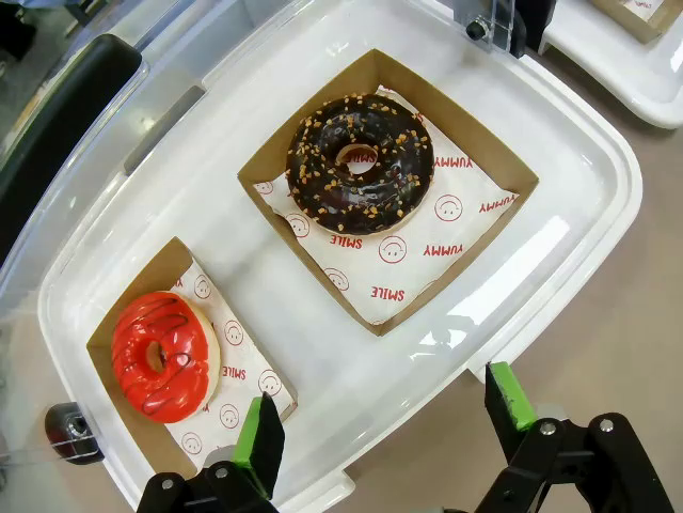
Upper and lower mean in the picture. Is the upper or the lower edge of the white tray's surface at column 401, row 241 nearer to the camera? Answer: the lower edge
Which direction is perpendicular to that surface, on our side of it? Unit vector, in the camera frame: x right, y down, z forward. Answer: x=-0.26, y=-0.10, z=-0.96
